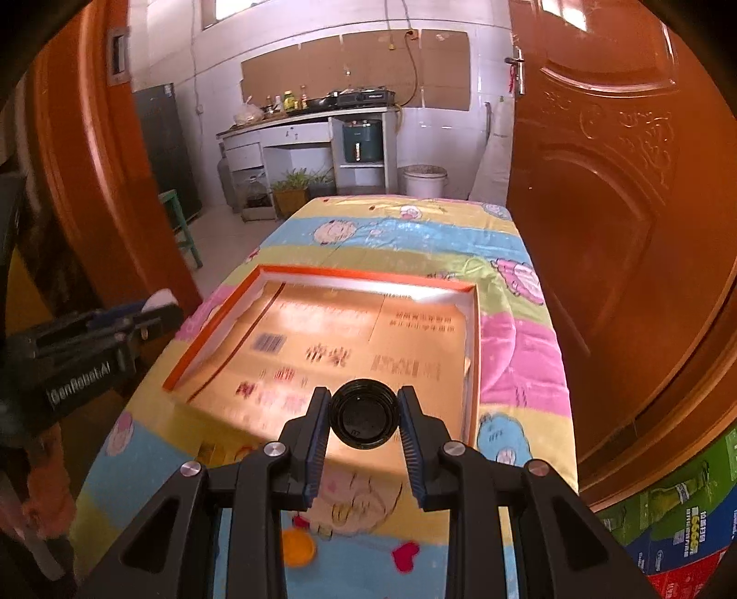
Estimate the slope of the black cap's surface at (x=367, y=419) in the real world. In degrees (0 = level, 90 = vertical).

35 deg

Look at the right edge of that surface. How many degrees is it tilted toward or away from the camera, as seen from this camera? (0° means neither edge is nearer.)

6 deg toward

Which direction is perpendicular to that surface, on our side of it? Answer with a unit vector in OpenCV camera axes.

(-0.11, -0.27, -0.96)

